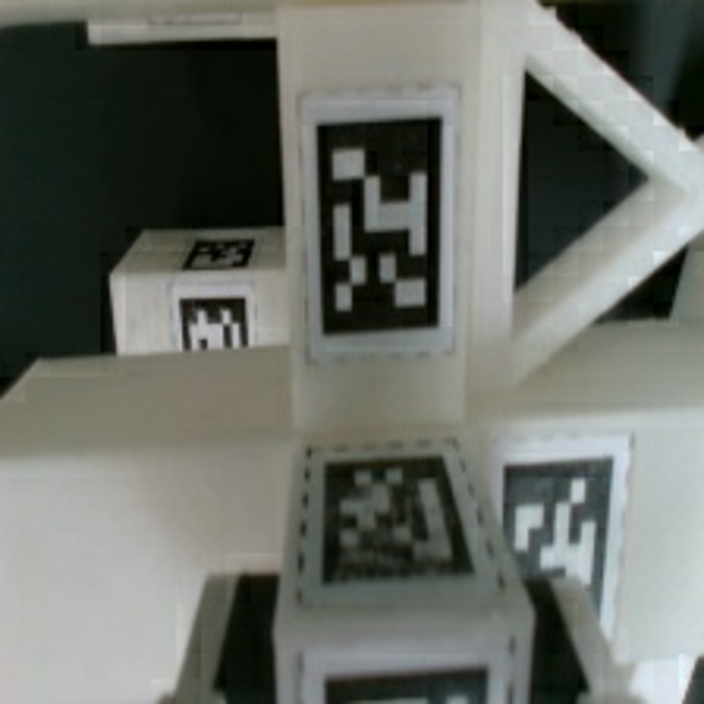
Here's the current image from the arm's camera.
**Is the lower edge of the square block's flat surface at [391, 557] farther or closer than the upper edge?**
Closer.

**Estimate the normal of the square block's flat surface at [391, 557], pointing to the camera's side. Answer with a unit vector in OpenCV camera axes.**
[-0.03, -0.96, -0.29]

